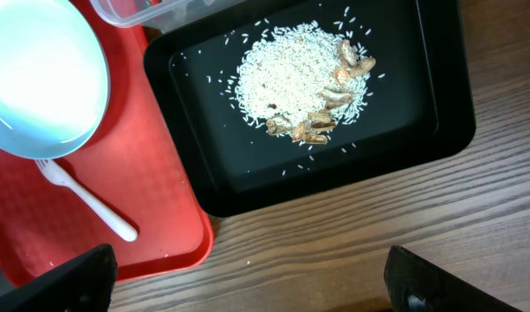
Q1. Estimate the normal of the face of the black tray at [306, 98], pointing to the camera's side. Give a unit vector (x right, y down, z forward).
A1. x=-0.05, y=0.27, z=-0.96

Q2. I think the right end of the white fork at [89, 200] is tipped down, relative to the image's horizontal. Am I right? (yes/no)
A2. yes

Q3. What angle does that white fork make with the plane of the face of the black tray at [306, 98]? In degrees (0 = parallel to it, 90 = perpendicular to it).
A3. 0°

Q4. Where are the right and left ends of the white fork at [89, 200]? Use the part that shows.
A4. [136, 238] and [38, 158]

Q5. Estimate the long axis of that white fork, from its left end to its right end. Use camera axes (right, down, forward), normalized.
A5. x=0.74, y=0.66, z=0.15

